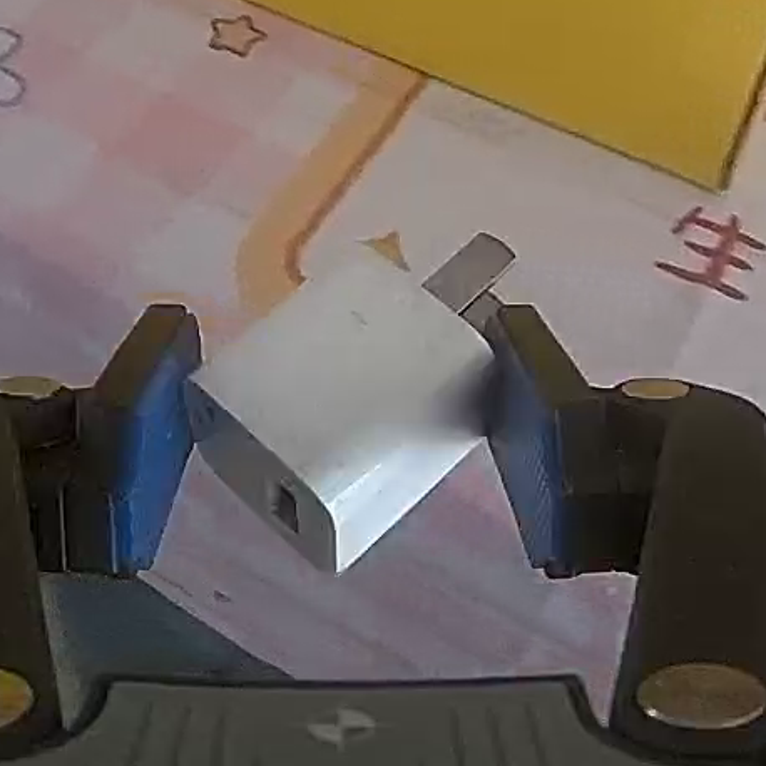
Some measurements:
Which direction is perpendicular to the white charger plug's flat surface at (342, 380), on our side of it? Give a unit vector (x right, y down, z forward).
x=0.04, y=-0.50, z=-0.87

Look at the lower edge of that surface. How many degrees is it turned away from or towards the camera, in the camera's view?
towards the camera by 30°

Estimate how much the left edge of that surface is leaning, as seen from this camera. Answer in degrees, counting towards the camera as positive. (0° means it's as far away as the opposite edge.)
1

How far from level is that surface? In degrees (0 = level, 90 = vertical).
1°

